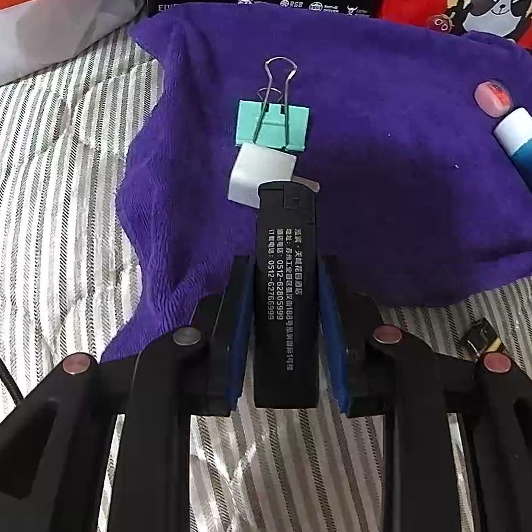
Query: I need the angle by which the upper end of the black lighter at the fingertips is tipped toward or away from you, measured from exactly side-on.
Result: 9 degrees away from me
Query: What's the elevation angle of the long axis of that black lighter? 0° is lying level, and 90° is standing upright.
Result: 6 degrees
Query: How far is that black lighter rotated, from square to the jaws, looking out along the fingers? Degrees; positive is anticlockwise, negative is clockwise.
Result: -2
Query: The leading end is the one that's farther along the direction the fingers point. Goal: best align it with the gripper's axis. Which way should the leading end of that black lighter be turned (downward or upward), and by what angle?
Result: Turn it 48 degrees downward
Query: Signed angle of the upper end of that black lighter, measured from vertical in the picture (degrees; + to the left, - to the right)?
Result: -2
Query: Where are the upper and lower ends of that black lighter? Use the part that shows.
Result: x=289, y=172 and x=282, y=409
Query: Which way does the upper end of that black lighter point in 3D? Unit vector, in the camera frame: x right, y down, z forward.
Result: [0.05, -0.98, 0.21]
